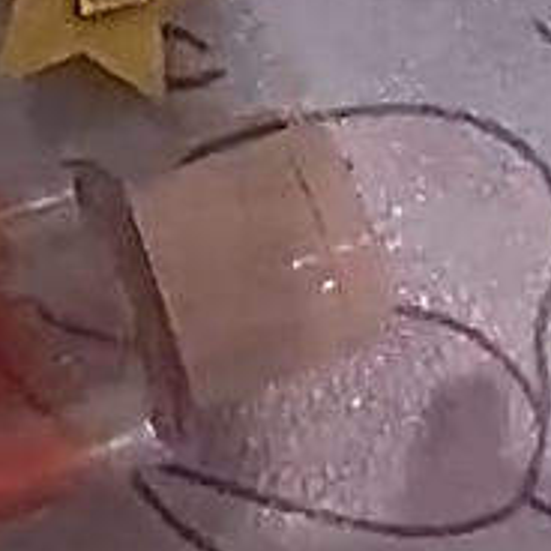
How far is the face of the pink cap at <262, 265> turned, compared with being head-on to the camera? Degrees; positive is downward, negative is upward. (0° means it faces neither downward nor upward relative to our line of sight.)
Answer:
3
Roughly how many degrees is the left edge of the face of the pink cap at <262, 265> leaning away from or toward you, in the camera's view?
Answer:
toward by 7 deg
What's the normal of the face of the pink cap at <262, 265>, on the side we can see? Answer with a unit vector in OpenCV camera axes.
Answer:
(0.13, 0.06, -0.99)
